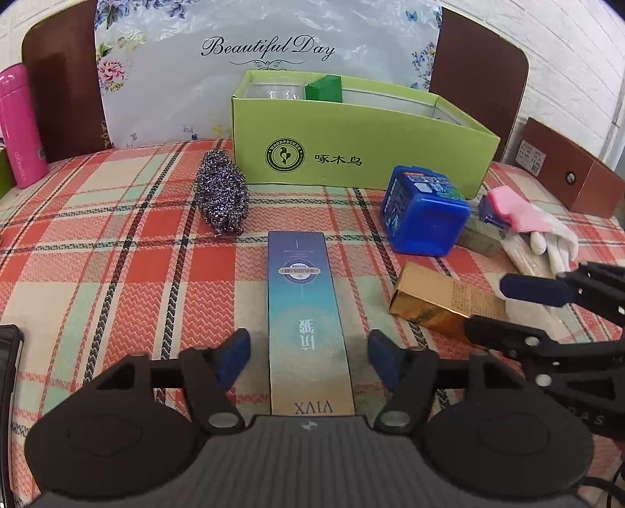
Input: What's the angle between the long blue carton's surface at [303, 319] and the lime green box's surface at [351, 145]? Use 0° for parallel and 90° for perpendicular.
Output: 88°.
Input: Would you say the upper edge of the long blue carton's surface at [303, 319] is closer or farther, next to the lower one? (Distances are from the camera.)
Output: Farther.
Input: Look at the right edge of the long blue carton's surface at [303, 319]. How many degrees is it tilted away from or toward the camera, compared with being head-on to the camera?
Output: Away from the camera by 6°.
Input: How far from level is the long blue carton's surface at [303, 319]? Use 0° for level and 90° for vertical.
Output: 0°.
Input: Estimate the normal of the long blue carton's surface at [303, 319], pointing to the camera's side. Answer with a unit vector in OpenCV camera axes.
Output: x=0.10, y=-0.71, z=-0.70
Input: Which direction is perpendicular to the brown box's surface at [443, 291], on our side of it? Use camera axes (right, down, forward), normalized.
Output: x=0.12, y=-0.70, z=-0.71
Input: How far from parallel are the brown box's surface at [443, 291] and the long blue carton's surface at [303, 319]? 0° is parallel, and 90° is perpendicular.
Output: 1°.
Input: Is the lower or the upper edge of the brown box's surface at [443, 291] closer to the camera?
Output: The lower edge.
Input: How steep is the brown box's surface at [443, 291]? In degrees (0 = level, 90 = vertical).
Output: 1°.
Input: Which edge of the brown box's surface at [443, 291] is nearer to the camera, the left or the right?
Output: The left edge.
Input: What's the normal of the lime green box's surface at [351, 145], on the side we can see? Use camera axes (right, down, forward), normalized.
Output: x=0.10, y=0.73, z=-0.68
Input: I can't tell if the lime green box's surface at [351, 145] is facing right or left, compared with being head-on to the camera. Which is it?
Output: Right.
